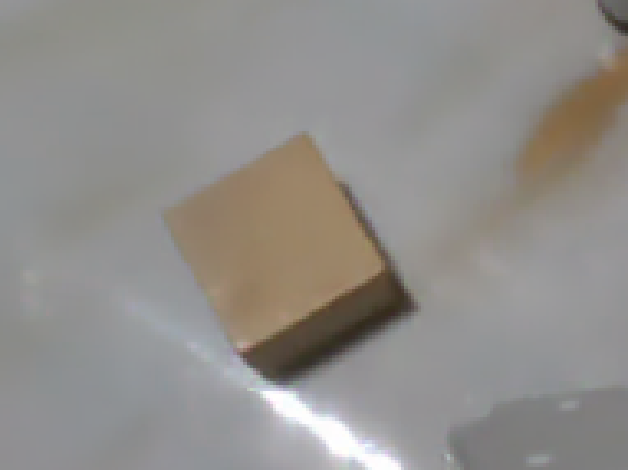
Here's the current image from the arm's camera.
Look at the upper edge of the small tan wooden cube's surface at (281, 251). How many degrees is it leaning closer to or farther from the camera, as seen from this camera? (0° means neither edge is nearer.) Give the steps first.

Normal (right, down, forward): (-0.12, -0.24, -0.96)
Result: Farther from the camera by 13°.

